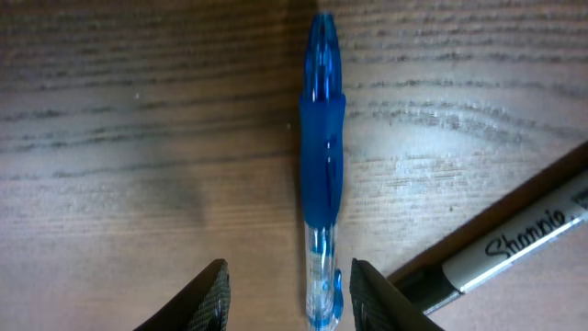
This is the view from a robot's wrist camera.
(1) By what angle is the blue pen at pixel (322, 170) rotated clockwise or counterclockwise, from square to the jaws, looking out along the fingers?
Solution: counterclockwise by 3 degrees
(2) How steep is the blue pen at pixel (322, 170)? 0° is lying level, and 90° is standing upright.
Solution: 3 degrees
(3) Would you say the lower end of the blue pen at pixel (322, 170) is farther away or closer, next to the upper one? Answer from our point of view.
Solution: farther away
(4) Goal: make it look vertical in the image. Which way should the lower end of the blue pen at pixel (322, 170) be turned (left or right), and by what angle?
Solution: 0 degrees
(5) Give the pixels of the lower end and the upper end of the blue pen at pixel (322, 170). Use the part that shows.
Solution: (322, 330) and (322, 14)
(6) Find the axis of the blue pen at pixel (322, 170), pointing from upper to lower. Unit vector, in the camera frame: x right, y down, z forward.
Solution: (0.05, 0.83, 0.55)
